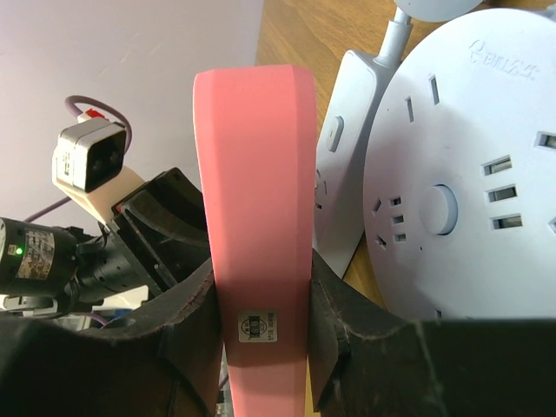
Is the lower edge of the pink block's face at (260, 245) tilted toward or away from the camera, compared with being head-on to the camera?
away from the camera
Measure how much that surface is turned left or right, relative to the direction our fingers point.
2 degrees right
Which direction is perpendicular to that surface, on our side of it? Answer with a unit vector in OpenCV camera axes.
x=0.03, y=0.44, z=-0.90
